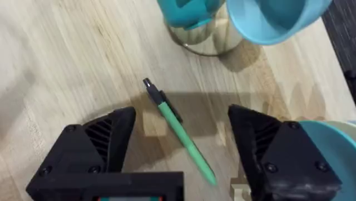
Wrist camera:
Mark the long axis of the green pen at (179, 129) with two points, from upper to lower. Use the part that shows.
(144, 78) and (215, 185)
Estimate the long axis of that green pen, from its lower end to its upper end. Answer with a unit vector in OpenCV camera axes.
[-0.55, -0.83, -0.06]
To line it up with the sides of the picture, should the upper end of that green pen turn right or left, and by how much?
turn it right by 34 degrees
